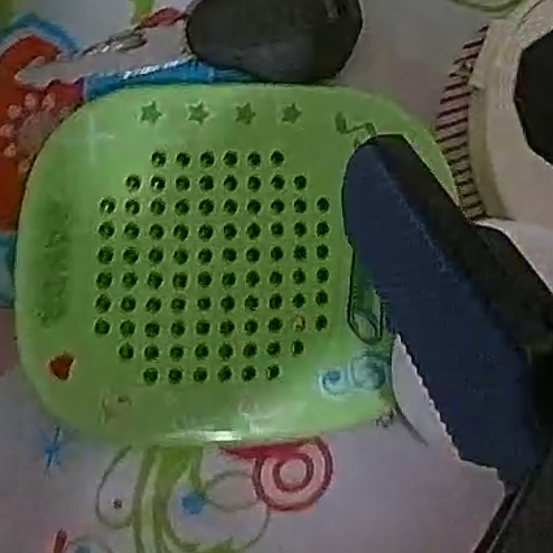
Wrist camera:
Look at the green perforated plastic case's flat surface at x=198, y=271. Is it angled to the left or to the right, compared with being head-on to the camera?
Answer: To the right.
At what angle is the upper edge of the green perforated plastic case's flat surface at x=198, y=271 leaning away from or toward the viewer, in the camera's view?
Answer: 1 degree toward the viewer.
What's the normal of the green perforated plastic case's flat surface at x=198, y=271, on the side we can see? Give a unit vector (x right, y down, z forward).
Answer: x=0.28, y=0.03, z=-0.96
